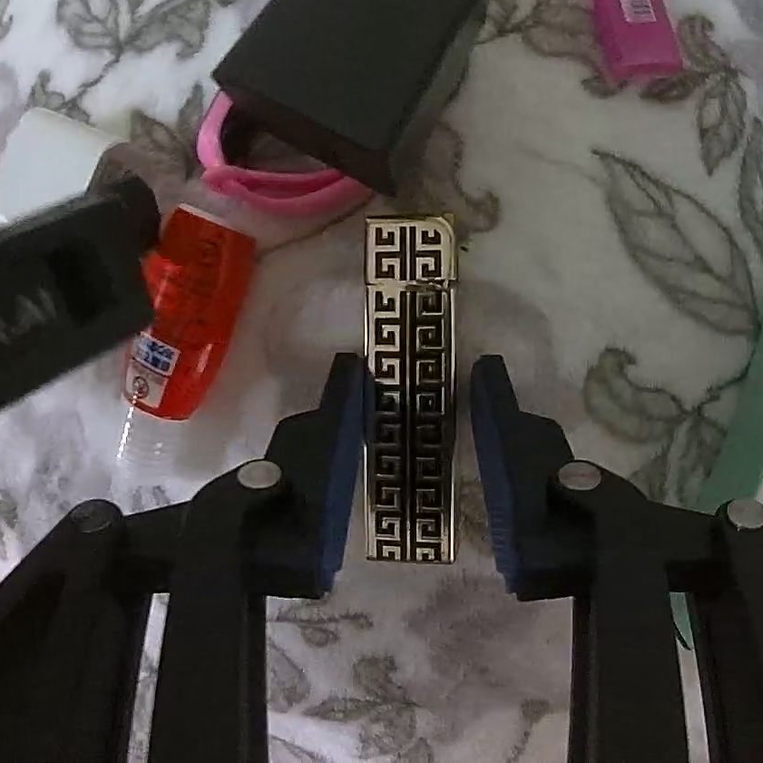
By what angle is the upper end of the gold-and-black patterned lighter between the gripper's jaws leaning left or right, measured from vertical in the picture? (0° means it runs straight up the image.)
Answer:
1° left
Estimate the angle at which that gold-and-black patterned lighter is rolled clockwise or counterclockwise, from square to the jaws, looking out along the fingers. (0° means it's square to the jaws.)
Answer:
1° counterclockwise
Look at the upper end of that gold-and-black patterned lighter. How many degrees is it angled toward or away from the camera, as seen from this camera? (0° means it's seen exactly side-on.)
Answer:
5° toward
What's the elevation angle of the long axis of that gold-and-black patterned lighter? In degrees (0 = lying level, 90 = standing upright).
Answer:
1°
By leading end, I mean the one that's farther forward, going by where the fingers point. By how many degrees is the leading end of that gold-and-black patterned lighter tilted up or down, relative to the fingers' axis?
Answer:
63° up
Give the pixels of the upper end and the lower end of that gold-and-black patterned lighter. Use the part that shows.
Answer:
(407, 216) and (413, 563)
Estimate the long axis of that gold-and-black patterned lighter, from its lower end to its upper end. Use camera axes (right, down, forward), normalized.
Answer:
x=-0.01, y=-1.00, z=-0.07
